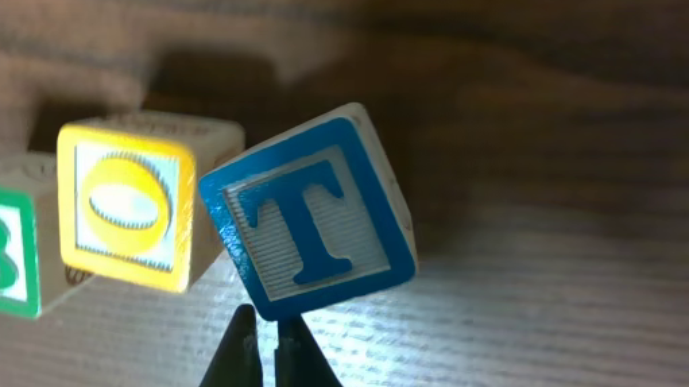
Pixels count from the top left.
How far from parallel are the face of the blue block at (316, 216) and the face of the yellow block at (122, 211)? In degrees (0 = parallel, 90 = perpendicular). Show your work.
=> Normal (right, down, forward): (0.03, 0.16, -0.99)
Other normal: (-0.07, 0.23, -0.97)
Result: 7 deg
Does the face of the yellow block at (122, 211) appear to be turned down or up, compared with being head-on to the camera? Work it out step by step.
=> Normal (right, down, forward): (-0.07, 0.23, -0.97)
Result: down
